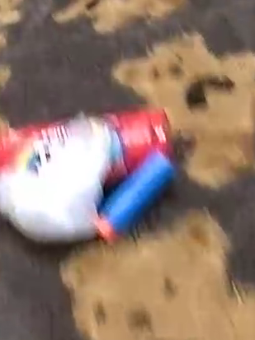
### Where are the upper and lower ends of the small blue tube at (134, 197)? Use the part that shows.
(168, 158) and (100, 235)

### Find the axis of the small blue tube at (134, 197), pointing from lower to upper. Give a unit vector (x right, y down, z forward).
x=0.66, y=-0.74, z=0.12

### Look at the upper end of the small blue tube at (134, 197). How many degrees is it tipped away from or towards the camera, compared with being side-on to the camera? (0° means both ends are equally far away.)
away by 5 deg

